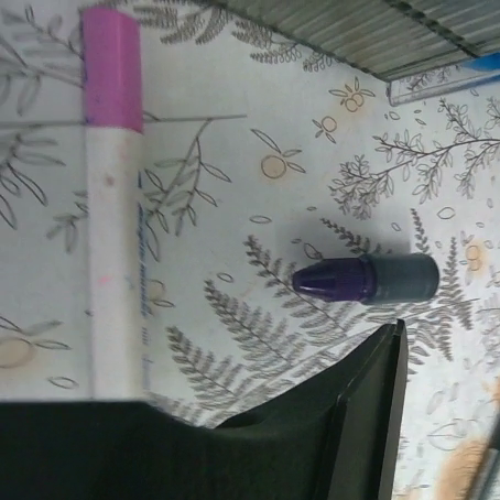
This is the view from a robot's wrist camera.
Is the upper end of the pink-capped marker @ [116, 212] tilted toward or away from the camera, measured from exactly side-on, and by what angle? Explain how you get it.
Ends: upper [110, 8]; lower [122, 401]
Axis, lower to upper (right, down, forward): x=0.01, y=-1.00, z=-0.08
Result: 1° toward the camera
